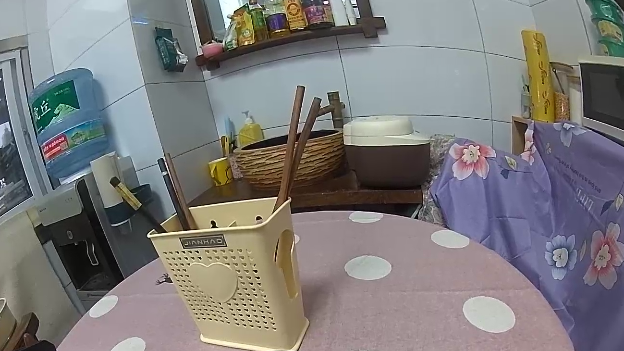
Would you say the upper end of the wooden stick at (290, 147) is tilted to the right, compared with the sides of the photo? Yes
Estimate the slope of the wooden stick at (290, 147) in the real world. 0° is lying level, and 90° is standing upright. 66°
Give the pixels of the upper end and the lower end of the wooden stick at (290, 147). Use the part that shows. (301, 85) and (280, 211)
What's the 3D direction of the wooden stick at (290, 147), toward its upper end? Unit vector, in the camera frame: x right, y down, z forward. [0.17, -0.99, 0.02]
